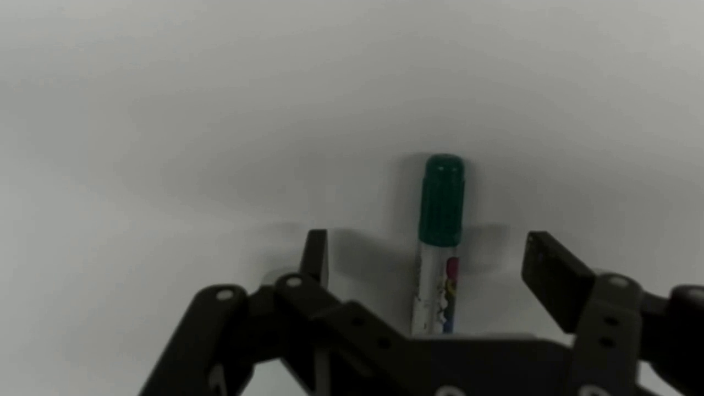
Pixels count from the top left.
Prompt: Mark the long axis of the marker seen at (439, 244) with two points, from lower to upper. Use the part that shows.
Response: (432, 338) and (446, 154)

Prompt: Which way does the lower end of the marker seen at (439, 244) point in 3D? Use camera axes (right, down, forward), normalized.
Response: [-0.02, 0.98, 0.22]

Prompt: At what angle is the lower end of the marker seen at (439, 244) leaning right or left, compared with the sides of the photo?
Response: Left by 4°

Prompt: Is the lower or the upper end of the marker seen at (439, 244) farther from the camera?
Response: Lower

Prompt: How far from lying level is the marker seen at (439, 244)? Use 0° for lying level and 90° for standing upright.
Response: 6°

